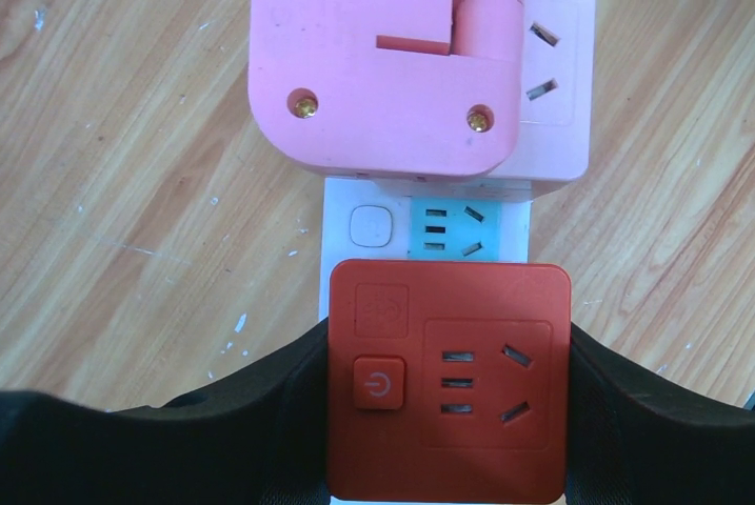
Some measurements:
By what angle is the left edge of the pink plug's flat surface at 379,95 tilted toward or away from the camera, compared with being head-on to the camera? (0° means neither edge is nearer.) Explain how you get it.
Normal (right, down, forward): (0.01, 0.03, -1.00)
Result: 1 deg toward the camera

